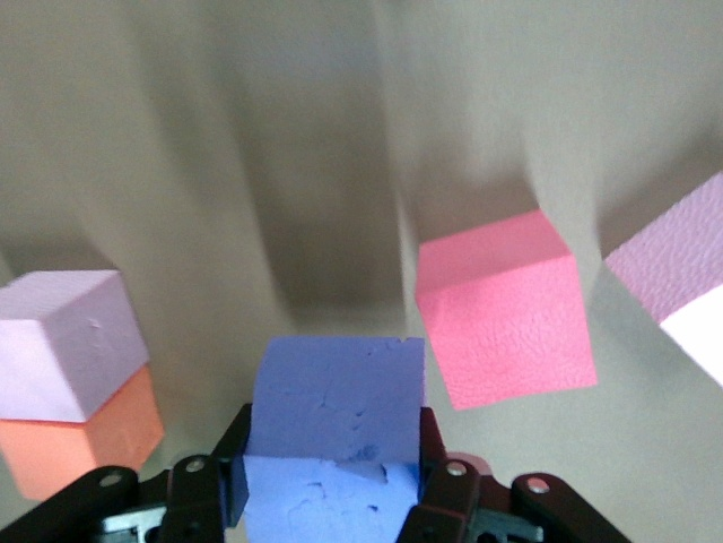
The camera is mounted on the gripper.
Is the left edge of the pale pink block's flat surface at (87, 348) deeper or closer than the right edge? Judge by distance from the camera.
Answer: Closer
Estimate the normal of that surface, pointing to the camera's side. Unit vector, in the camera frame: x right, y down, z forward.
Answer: (0.98, -0.02, -0.20)
